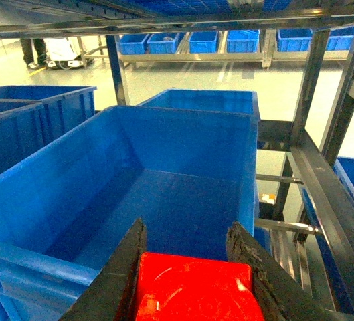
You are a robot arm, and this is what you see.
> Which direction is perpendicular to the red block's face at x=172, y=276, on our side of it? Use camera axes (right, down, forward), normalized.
[-0.09, -0.86, -0.50]
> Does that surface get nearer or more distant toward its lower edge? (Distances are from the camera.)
Nearer
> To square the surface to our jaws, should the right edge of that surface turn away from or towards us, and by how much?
Turn it 7° away from us
